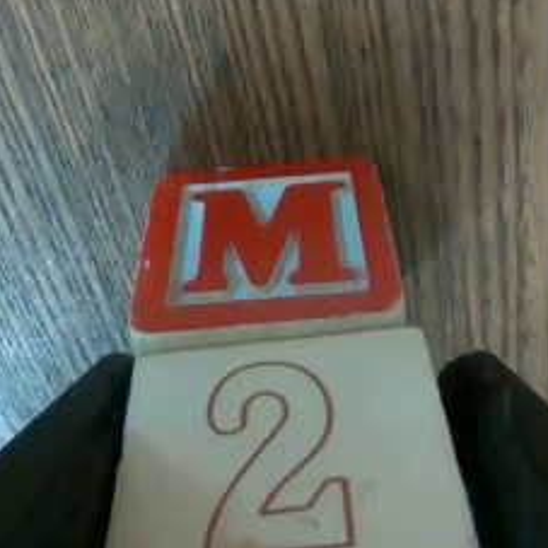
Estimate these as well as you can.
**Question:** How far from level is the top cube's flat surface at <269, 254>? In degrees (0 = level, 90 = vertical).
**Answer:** 83 deg

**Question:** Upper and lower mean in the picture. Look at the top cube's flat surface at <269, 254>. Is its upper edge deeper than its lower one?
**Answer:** yes

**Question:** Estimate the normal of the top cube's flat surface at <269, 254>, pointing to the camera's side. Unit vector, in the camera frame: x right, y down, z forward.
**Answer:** [-0.07, -0.66, -0.75]

